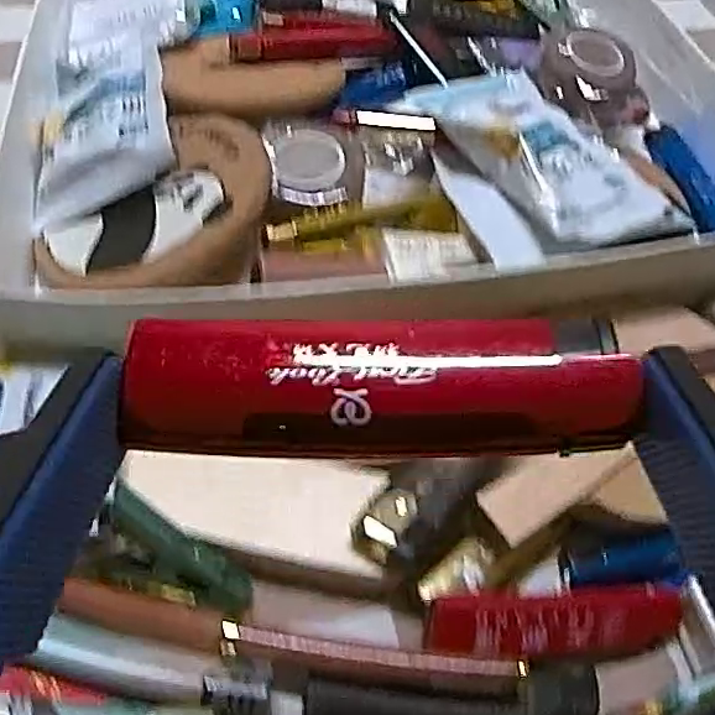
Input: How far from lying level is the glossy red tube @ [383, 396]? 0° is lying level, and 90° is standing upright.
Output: 6 degrees.
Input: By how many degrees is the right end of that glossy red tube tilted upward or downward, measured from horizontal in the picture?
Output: 2 degrees downward.
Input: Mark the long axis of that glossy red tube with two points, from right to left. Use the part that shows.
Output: [645, 395] and [121, 379]
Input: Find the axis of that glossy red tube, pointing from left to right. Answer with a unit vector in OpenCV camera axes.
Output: (1.00, 0.04, -0.03)
